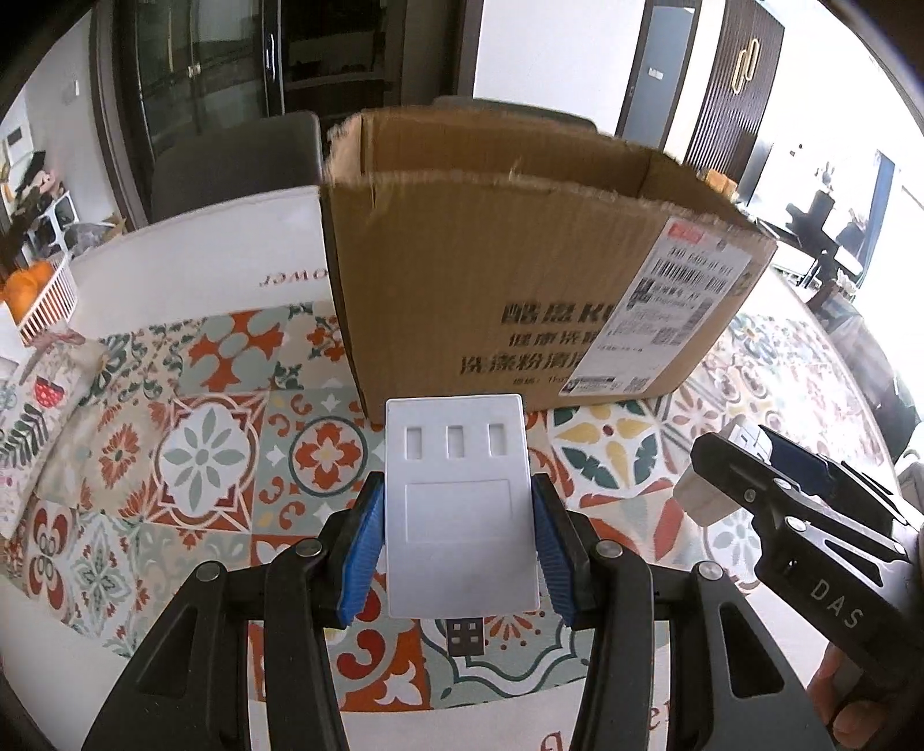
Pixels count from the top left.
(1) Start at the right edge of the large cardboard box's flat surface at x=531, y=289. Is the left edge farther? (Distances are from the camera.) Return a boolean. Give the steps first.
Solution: Normal (right, down, forward): [0.15, 0.79, -0.60]
Result: False
